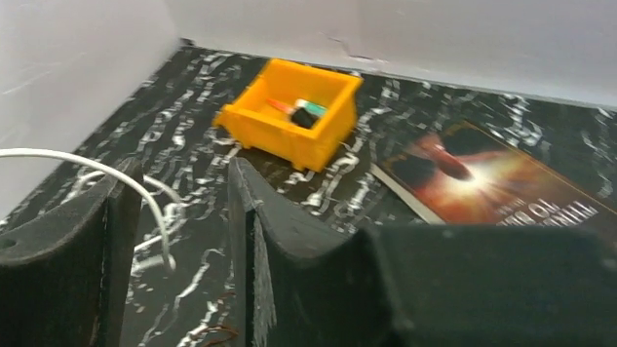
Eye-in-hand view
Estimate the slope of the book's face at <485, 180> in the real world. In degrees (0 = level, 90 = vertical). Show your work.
Normal (right, down, forward): x=-0.07, y=-0.67, z=-0.74
Up: x=-0.12, y=-0.64, z=-0.76
Result: 4 deg.
